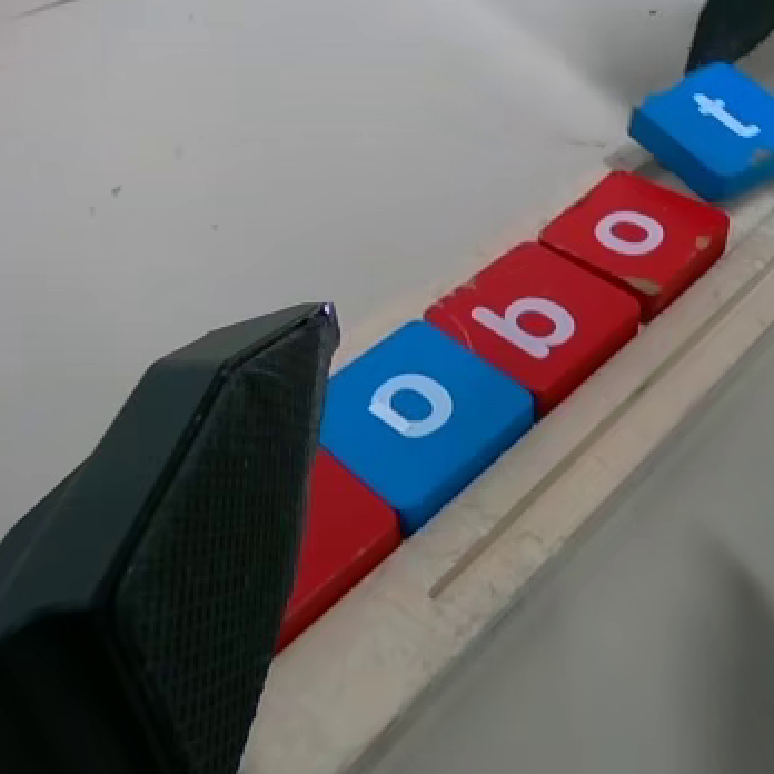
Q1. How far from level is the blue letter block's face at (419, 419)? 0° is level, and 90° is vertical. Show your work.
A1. Normal (right, down, forward): [-0.06, -0.66, -0.74]
Up: [-0.11, -0.67, -0.74]
Result: 2 degrees

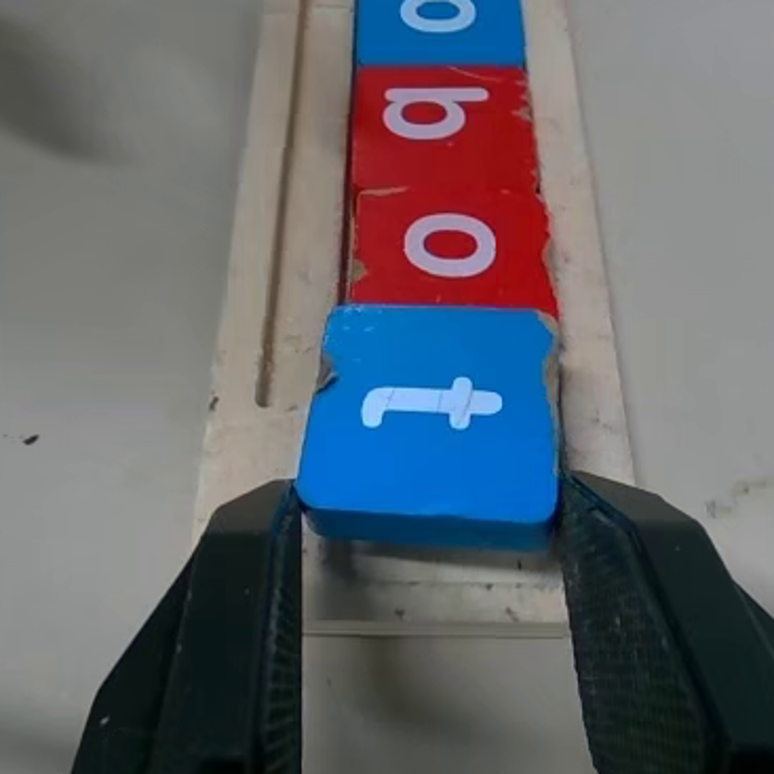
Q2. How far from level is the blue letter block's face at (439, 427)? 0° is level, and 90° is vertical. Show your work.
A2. Normal (right, down, forward): [-0.08, -0.56, -0.82]
Up: [-0.02, -0.52, -0.85]
Result: 5 degrees

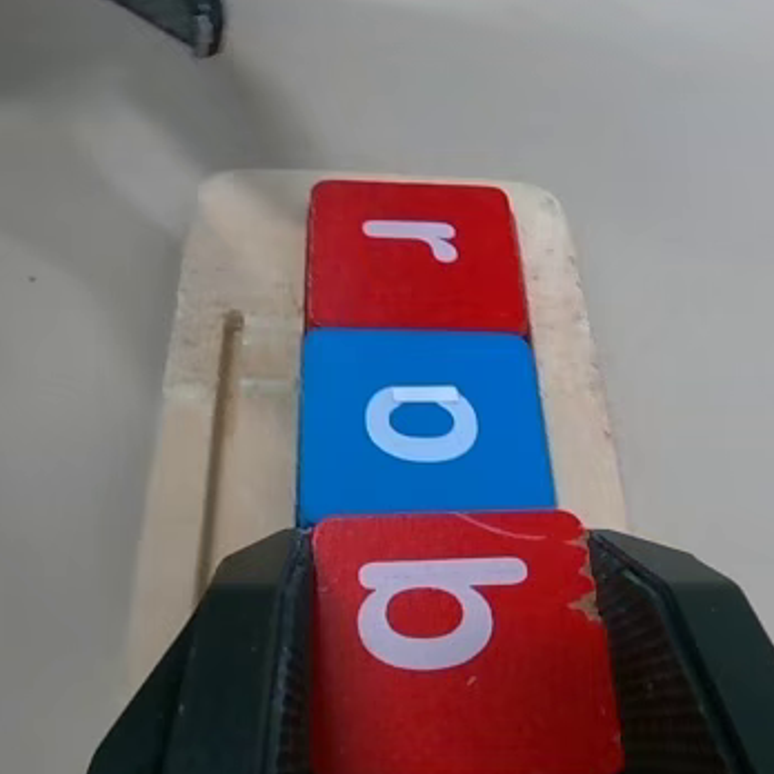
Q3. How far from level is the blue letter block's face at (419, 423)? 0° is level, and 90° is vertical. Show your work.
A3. Normal (right, down, forward): [0.08, -0.60, -0.80]
Up: [0.06, -0.62, -0.78]
Result: 2 degrees

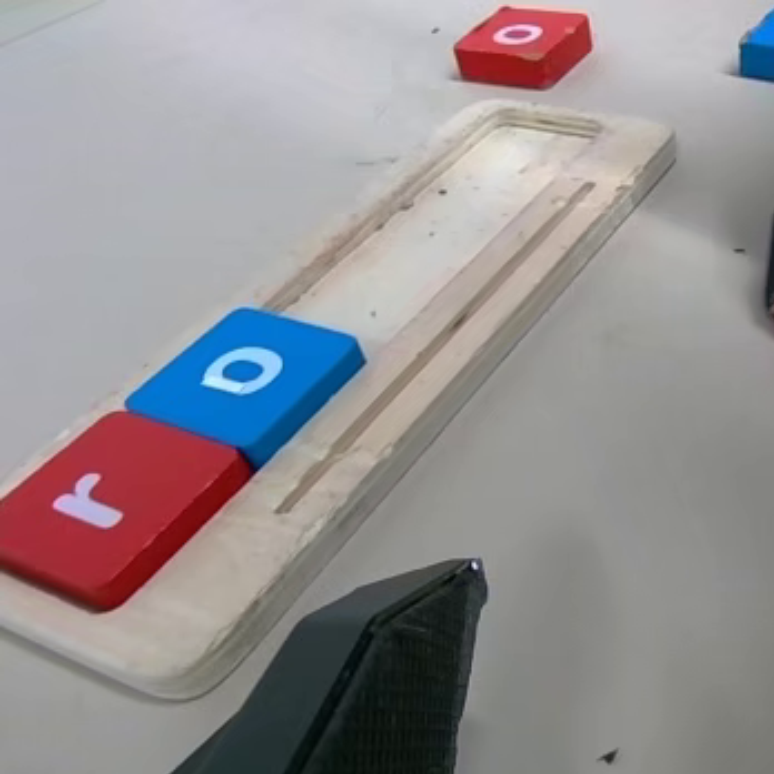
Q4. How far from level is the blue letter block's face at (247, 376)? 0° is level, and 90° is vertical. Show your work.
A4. Normal (right, down, forward): [-0.27, -0.76, -0.59]
Up: [-0.26, -0.75, -0.60]
Result: 1 degree

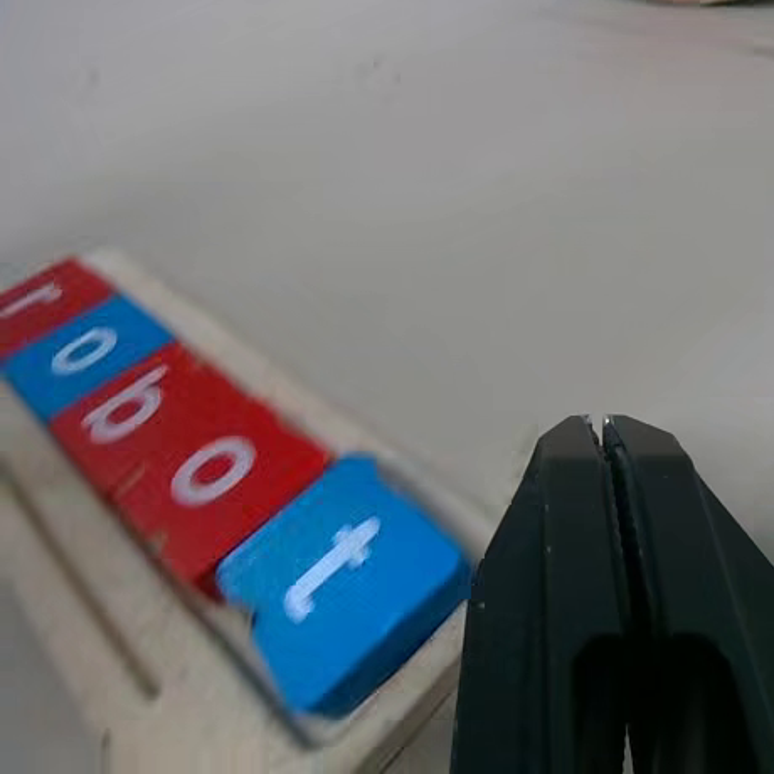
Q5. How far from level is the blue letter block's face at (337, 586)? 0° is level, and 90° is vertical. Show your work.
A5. Normal (right, down, forward): [-0.28, -0.70, -0.66]
Up: [-0.29, -0.67, -0.68]
Result: 2 degrees

